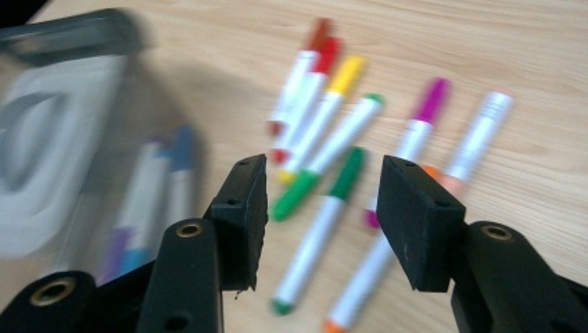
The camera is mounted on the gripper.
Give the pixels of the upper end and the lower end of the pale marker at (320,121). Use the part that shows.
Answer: (359,55) and (283,182)
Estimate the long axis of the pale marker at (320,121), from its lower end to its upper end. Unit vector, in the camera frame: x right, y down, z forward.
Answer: (0.50, -0.83, 0.25)
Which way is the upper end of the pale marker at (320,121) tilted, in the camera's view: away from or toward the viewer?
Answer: away from the viewer
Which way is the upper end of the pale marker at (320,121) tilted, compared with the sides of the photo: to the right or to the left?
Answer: to the right
